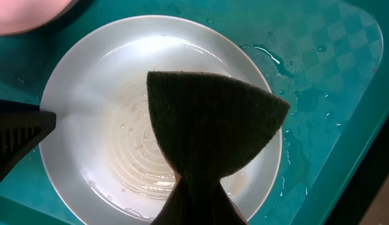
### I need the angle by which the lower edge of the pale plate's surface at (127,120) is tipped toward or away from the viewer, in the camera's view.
13 deg away

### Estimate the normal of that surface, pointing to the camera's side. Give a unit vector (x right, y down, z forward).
[-0.06, 0.16, -0.98]

